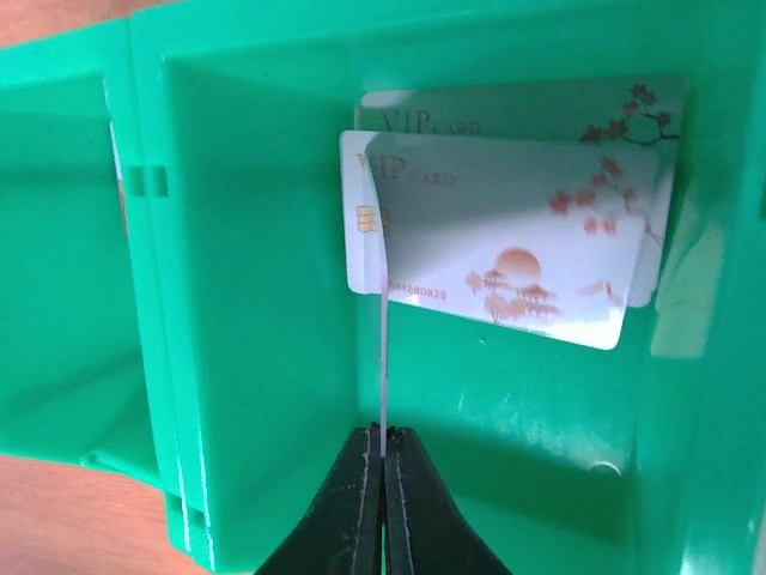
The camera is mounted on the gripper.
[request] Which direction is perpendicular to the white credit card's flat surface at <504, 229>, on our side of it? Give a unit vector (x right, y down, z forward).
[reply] x=-0.45, y=0.29, z=-0.85
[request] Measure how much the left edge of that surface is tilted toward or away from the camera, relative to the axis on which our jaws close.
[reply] 26° away from the camera.
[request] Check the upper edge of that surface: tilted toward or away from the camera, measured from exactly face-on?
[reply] Toward the camera.
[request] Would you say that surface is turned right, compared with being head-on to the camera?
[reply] No.
